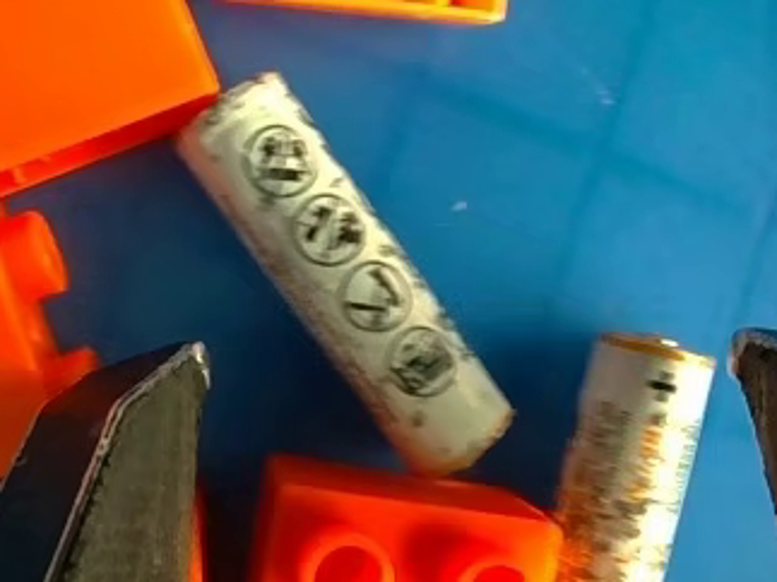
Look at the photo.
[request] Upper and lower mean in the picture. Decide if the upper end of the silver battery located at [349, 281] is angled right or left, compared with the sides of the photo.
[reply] Left
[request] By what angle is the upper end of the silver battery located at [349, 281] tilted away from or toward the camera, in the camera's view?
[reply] 4 deg toward the camera
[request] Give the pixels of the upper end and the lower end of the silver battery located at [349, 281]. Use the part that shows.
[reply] [216, 99] and [479, 458]
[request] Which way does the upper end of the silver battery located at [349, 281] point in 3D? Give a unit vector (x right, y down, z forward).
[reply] [-0.59, -0.80, -0.10]
